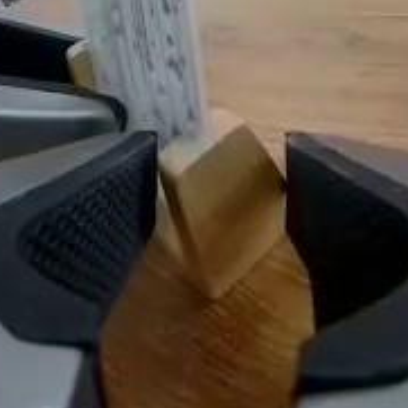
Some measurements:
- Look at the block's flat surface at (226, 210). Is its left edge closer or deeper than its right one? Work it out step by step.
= Normal (right, down, forward): [0.46, 0.53, -0.71]
Result: Closer
